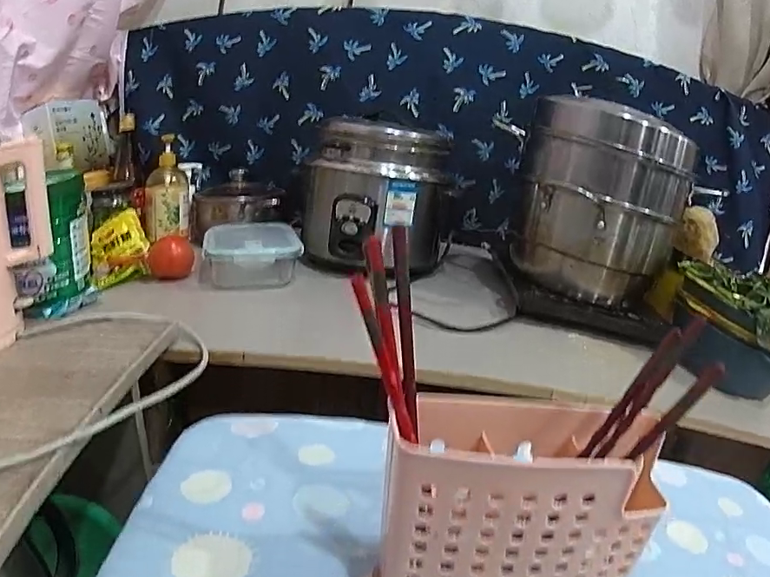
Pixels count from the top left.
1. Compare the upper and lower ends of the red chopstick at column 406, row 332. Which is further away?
the lower end
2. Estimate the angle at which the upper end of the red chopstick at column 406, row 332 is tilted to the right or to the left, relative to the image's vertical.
to the left by 4 deg
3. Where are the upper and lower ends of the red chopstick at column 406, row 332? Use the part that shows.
column 399, row 225 and column 412, row 440
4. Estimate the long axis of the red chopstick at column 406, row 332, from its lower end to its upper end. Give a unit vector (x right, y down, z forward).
[-0.07, -0.99, -0.09]
